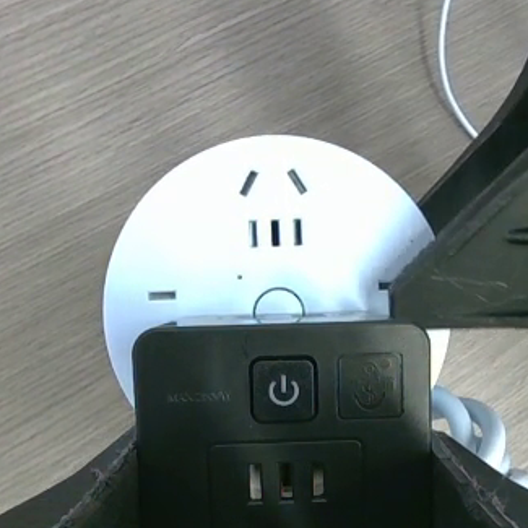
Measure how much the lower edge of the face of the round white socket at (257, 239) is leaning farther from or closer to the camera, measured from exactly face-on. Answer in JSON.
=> {"direction": "closer", "degrees": 5}
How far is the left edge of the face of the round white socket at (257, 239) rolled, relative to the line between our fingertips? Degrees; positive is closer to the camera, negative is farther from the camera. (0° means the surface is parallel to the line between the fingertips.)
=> 3
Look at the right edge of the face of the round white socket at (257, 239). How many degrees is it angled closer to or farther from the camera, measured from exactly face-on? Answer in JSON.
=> {"direction": "closer", "degrees": 1}
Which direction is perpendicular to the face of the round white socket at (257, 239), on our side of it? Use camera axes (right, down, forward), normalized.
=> [-0.01, -0.05, -1.00]
